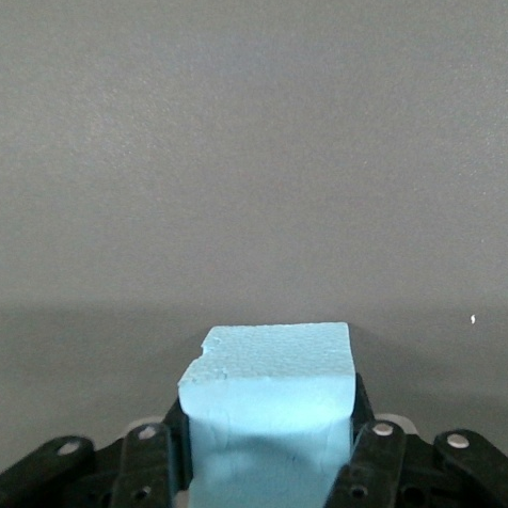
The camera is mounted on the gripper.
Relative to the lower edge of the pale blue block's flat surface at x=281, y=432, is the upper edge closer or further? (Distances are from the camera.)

closer

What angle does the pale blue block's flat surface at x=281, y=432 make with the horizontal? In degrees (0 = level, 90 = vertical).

6 degrees

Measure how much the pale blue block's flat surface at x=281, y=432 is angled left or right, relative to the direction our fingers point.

right by 2 degrees

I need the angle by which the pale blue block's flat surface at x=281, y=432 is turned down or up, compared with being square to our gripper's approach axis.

down by 3 degrees

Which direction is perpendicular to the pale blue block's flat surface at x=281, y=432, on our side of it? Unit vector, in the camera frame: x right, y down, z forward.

x=-0.09, y=0.13, z=-0.99

